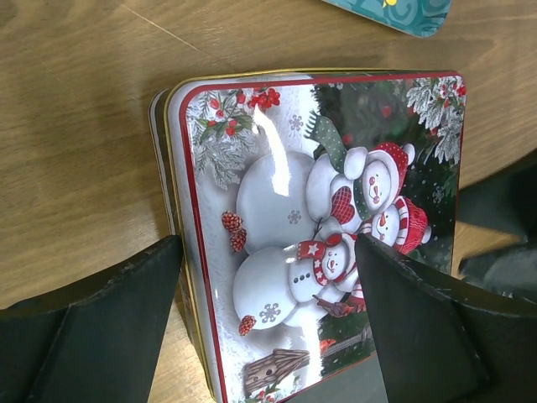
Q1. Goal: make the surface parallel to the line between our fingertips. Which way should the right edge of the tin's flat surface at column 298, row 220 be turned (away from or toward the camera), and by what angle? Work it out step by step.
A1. Normal (right, down, forward): x=0.47, y=0.24, z=-0.85
Line between the fingertips: x=1.00, y=-0.01, z=-0.01
Result: turn it toward the camera by 28°

